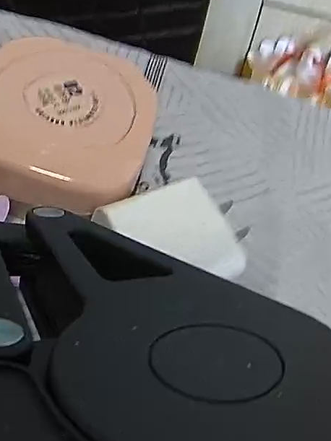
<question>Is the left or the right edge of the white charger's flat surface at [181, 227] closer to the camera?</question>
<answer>Left.</answer>
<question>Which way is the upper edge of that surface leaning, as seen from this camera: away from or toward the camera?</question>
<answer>Away.</answer>
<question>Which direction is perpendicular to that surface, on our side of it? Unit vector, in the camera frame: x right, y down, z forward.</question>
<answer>x=0.34, y=-0.52, z=-0.79</answer>
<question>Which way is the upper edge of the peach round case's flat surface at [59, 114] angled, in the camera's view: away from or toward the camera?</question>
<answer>Away.</answer>
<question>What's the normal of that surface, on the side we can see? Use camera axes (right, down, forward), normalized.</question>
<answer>x=0.28, y=-0.52, z=-0.81</answer>
